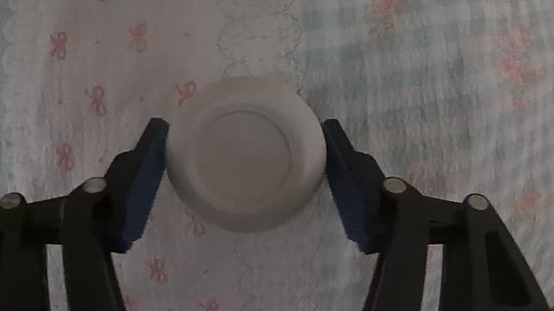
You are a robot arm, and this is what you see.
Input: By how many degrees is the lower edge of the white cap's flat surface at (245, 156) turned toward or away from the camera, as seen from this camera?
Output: away from the camera by 5°
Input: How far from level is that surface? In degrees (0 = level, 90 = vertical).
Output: 5°
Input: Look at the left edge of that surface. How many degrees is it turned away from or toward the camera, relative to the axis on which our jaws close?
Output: away from the camera by 4°
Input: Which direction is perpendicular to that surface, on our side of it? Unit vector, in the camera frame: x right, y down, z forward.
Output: (0.05, 0.09, -0.99)
